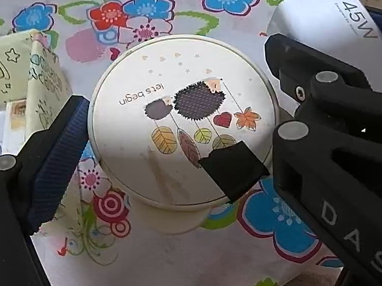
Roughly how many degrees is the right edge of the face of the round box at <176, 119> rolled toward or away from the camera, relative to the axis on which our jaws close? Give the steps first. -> Normal (right, down, forward): x=0.03, y=-0.27, z=-0.96
Line between the fingertips: x=1.00, y=0.00, z=0.02
Result: away by 1°
